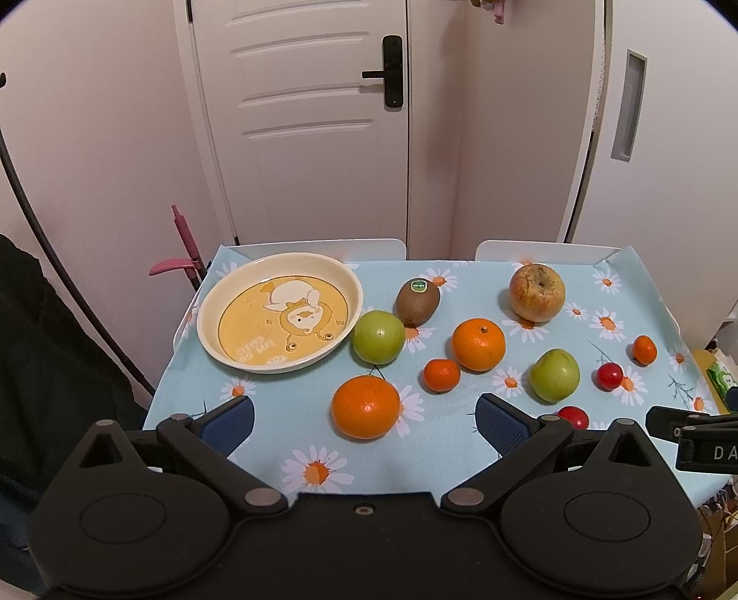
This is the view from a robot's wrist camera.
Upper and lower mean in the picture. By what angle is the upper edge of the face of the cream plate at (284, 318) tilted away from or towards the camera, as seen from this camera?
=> away from the camera by 46°
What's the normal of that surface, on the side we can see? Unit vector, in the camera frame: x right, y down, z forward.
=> x=-0.02, y=-0.74, z=-0.67
